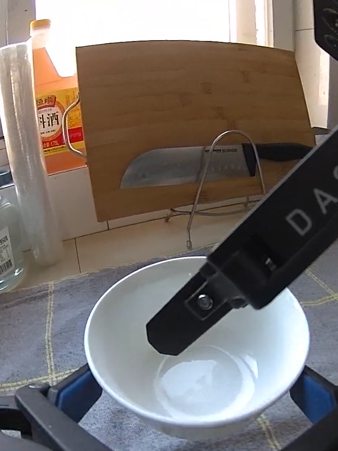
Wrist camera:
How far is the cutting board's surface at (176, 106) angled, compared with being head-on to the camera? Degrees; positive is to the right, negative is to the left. 17
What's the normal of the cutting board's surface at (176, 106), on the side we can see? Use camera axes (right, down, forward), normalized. x=0.26, y=-0.01, z=-0.97
